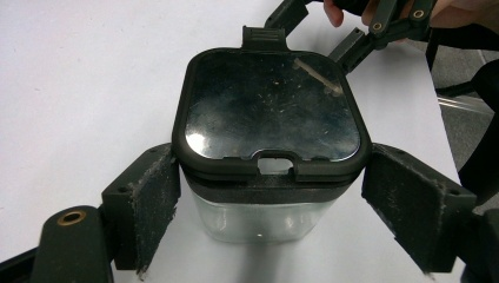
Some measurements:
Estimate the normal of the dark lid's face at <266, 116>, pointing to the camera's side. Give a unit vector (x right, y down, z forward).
(0.07, -0.57, -0.82)
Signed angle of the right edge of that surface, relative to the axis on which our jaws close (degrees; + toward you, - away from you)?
-4
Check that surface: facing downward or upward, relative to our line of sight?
up
